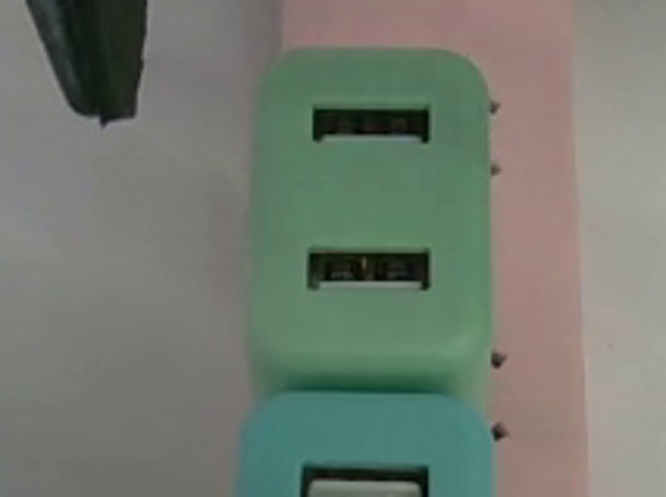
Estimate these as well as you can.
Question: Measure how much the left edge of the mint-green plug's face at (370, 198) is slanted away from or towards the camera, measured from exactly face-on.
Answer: away by 1 degree

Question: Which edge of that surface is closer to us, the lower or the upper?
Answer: lower

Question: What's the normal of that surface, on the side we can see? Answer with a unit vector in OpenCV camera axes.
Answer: [-0.04, -0.54, -0.84]

